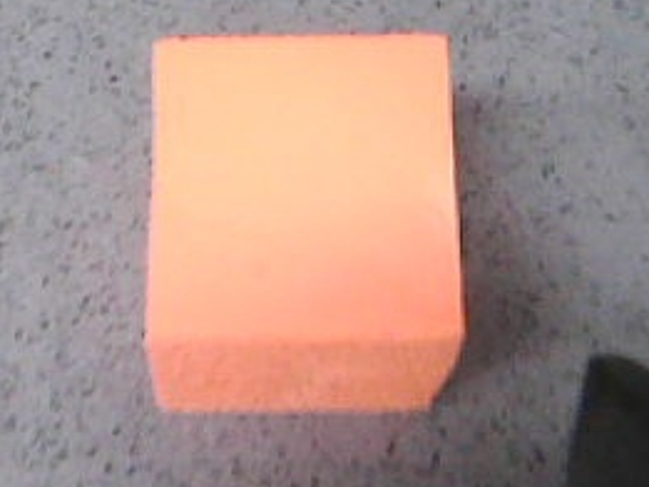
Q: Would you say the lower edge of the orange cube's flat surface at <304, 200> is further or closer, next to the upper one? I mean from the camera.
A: closer
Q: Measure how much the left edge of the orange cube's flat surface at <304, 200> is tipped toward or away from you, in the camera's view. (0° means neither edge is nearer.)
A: 3 deg toward
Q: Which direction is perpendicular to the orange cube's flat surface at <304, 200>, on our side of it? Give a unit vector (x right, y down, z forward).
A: [0.06, -0.34, -0.94]
